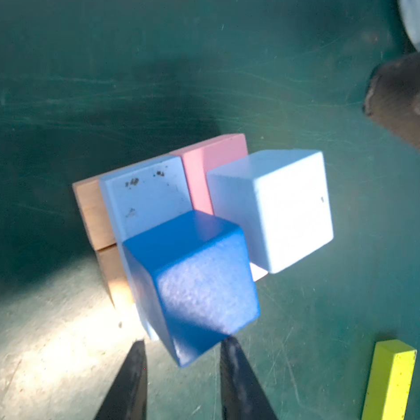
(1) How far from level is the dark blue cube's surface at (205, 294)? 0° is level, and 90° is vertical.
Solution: 4°
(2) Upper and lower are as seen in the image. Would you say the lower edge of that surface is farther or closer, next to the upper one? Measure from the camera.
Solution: farther
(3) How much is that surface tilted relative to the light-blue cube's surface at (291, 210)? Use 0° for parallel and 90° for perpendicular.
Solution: 4°
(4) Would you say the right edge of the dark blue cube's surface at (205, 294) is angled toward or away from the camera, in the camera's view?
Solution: away
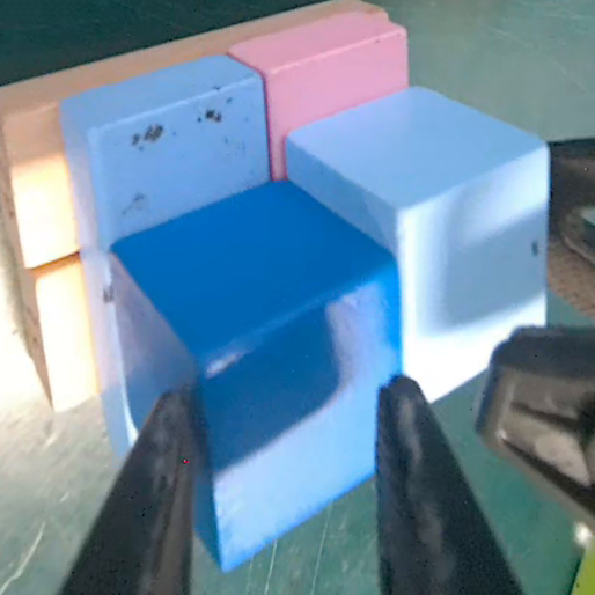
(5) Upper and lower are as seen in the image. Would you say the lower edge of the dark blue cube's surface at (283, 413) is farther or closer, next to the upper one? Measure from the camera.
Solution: farther
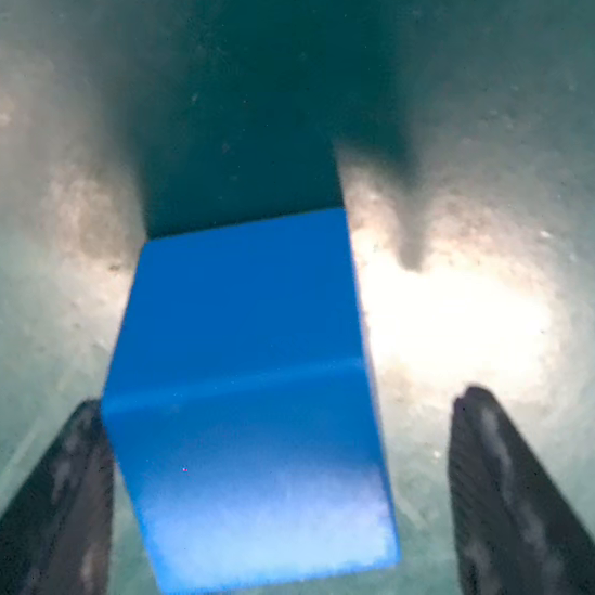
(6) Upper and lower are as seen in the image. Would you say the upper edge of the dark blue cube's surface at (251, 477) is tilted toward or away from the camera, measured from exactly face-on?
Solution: toward
